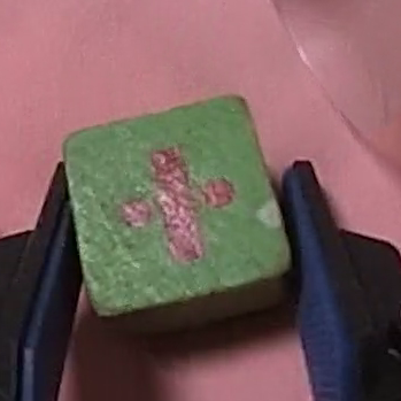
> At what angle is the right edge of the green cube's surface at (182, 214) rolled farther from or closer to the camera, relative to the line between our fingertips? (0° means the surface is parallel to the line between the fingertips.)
5° closer
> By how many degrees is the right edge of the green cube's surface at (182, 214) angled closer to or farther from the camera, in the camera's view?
5° closer
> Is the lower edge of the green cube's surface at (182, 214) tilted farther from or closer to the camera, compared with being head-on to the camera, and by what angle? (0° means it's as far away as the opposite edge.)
17° closer
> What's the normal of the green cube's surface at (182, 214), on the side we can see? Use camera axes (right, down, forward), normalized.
x=-0.07, y=-0.30, z=-0.95
